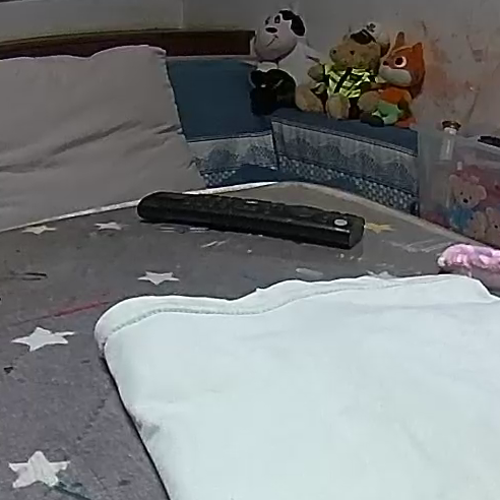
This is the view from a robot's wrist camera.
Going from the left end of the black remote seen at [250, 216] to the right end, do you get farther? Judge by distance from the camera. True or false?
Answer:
False
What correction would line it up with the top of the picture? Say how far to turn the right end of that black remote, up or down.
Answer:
Turn it 8° up
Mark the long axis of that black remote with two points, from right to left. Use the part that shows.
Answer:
[362, 235] and [138, 203]
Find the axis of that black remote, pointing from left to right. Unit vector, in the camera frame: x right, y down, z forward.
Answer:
x=0.91, y=0.15, z=-0.38
